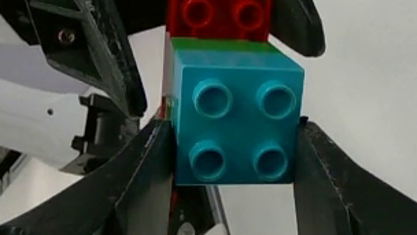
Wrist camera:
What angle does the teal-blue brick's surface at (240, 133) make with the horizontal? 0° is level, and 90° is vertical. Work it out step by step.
Normal (right, down, forward): (0.03, 0.27, -0.96)
Up: (-0.76, -0.30, -0.58)
Result: 63 deg

